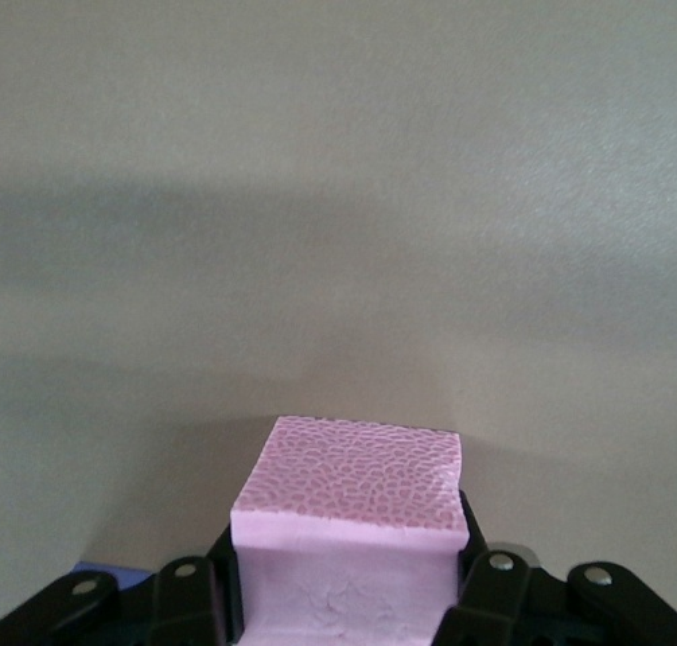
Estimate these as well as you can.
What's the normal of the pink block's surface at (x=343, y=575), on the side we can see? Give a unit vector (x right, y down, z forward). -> [-0.13, 0.16, -0.98]
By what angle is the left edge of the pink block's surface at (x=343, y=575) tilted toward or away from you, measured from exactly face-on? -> Away by 8°.
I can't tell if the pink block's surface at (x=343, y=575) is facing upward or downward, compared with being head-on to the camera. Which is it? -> Down.
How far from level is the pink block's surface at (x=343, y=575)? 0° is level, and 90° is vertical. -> 4°.
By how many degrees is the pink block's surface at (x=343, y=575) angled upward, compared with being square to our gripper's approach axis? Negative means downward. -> -3
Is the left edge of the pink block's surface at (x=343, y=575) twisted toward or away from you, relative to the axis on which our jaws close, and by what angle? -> Away by 3°.
